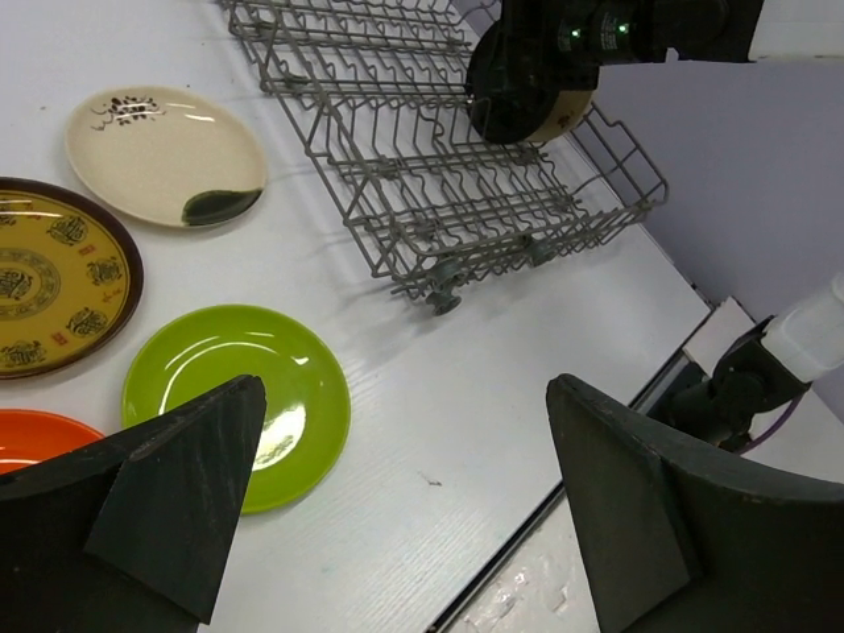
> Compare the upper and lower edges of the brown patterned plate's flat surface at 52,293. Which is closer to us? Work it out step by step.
Normal (right, down, forward): (0.45, -0.48, -0.76)
Result: the lower edge
